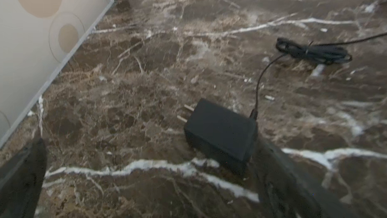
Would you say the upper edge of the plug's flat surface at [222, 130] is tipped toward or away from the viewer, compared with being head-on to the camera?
away from the viewer
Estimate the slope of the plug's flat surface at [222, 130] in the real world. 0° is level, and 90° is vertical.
1°
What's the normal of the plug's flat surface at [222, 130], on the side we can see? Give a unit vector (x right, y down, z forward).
[-0.14, -0.57, -0.81]
